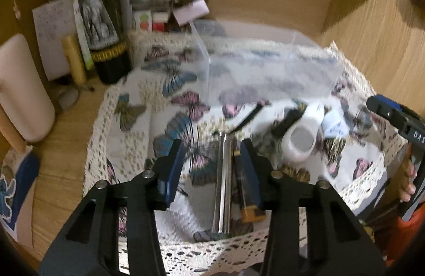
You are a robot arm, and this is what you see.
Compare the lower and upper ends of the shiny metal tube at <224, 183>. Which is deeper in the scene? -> The upper end
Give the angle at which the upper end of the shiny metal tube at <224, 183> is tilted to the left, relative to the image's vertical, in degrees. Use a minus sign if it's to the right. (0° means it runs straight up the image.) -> -4
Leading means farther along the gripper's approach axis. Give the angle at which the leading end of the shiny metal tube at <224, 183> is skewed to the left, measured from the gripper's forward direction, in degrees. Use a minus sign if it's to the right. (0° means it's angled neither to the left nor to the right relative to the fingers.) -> -6
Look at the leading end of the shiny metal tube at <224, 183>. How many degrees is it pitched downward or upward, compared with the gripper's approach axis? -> 26 degrees upward
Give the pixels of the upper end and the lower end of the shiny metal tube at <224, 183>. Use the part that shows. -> <227, 133> and <220, 233>
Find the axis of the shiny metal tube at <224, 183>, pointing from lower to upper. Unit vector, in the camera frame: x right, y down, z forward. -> (0.09, -0.81, 0.58)
